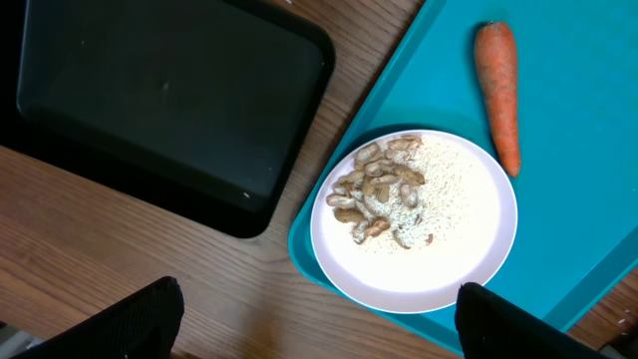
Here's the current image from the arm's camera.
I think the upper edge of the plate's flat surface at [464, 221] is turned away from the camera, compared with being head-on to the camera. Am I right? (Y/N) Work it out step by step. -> Normal (right, down, forward): (-0.03, 0.34, -0.94)
Result: N
